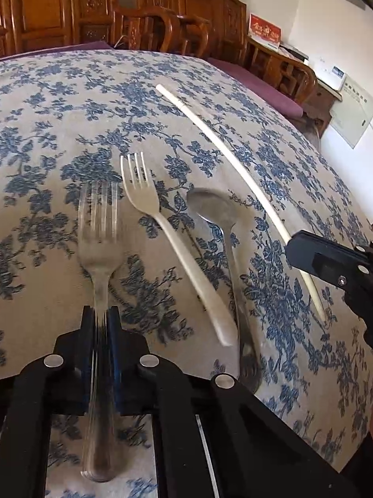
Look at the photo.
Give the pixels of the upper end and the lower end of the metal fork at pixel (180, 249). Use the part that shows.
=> (117, 158) and (234, 344)
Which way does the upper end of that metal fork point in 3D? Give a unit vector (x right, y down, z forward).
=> [-0.52, -0.79, 0.34]
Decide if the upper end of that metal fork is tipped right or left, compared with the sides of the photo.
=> left
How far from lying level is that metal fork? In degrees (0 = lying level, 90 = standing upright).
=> 3°
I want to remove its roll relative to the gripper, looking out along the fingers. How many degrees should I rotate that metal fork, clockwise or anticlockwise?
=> turn it clockwise by 30°
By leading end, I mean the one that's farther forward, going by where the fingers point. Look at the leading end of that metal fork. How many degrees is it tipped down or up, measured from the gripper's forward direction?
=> up by 43°
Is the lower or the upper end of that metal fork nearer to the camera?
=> the lower end
